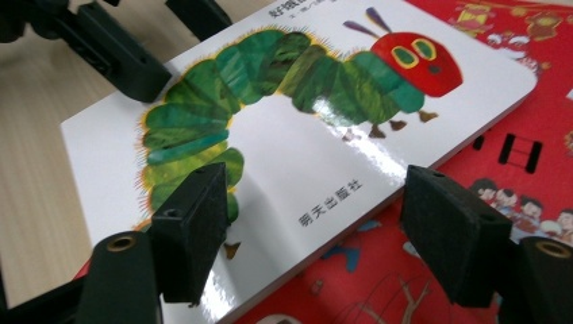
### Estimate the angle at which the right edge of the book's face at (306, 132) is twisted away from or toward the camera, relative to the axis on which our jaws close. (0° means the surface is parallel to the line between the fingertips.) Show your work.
Normal (right, down, forward): [-0.17, -0.47, -0.87]
Line between the fingertips: [1.00, 0.01, 0.01]
Result: Toward by 10°.

